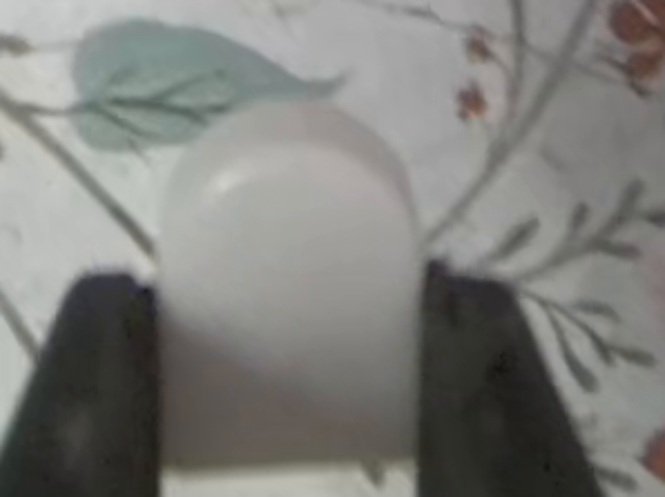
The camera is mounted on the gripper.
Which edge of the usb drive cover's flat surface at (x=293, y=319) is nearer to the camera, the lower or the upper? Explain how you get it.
Normal (right, down, forward): x=0.15, y=0.39, z=-0.91
Result: Upper

